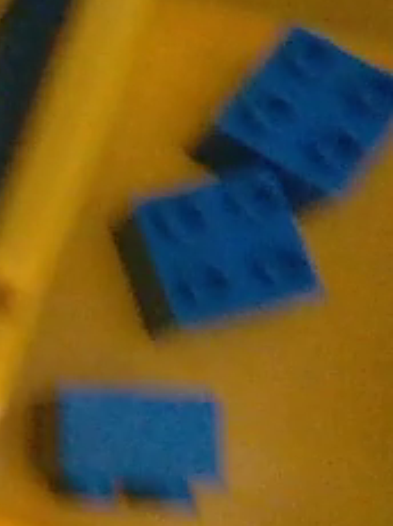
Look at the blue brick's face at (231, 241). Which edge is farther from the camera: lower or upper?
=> upper
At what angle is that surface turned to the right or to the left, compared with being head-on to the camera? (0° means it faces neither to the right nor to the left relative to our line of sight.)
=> right by 21 degrees
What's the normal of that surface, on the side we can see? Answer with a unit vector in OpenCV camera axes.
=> x=0.33, y=-0.20, z=-0.92
